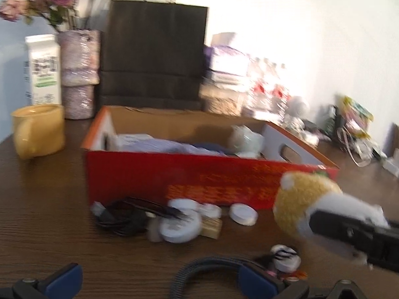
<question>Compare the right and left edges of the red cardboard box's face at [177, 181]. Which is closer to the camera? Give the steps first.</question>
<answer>Normal (right, down, forward): [0.23, 0.41, -0.88]
Result: The left edge.</answer>
